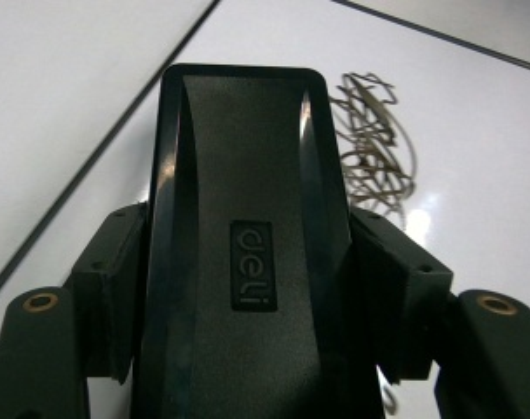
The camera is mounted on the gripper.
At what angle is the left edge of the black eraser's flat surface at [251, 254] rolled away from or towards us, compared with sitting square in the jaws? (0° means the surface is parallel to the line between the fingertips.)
2 degrees towards us

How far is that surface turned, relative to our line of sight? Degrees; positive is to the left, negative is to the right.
-8

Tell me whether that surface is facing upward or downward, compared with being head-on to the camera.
upward

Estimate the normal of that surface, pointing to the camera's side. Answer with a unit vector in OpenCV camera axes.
x=0.16, y=-0.46, z=-0.87

